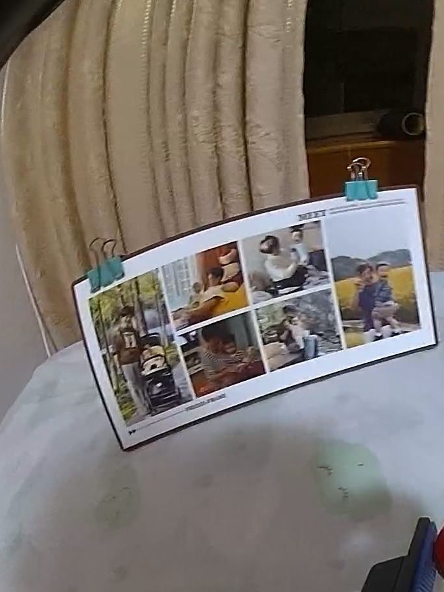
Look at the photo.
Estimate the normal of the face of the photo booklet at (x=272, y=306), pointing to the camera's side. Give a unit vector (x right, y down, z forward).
[-0.09, 0.05, -0.99]
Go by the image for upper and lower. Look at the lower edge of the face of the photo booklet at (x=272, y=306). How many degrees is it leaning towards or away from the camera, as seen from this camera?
away by 5°
